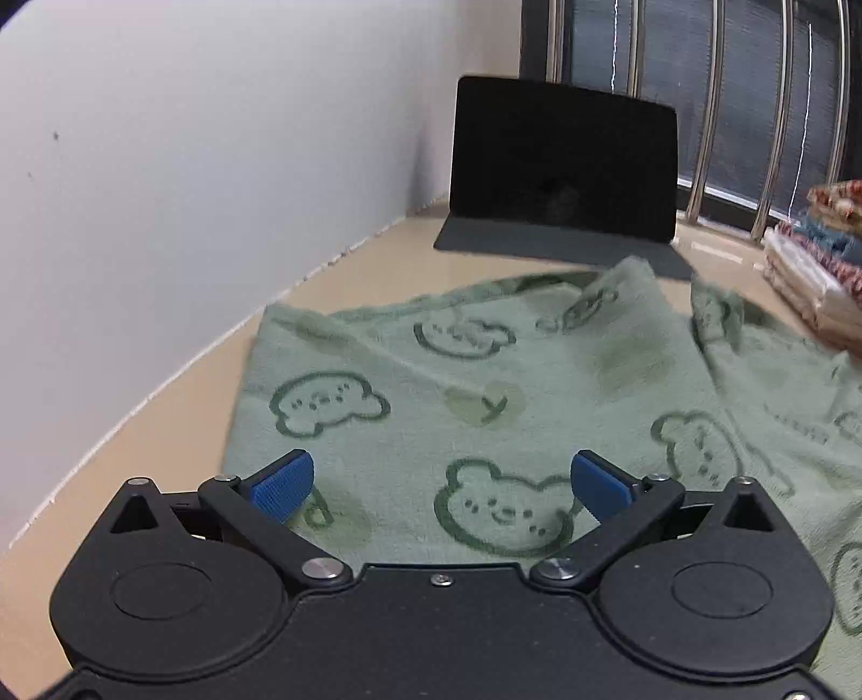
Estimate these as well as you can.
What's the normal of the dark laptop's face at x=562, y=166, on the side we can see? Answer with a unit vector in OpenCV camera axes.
[-0.16, 0.29, -0.94]
